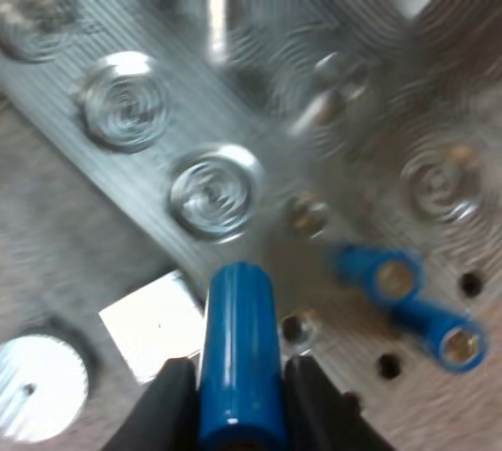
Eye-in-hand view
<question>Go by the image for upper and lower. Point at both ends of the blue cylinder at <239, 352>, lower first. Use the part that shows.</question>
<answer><240, 450> and <238, 262></answer>
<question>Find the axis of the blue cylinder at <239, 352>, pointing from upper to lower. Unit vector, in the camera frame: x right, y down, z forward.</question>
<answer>x=0.02, y=0.36, z=-0.93</answer>
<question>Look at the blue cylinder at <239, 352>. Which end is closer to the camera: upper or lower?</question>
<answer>the lower end</answer>
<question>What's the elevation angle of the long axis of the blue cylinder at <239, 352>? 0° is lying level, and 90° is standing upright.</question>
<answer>70 degrees</answer>
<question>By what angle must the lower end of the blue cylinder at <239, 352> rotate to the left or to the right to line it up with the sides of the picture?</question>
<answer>turn it to the left by 1 degree</answer>
